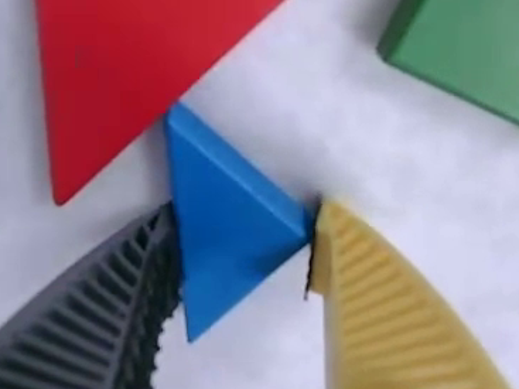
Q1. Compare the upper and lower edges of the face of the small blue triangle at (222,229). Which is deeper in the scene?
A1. Lower

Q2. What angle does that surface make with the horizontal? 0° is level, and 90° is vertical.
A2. 6 degrees

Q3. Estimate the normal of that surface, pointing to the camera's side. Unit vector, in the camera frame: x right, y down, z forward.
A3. x=-0.06, y=0.51, z=-0.86

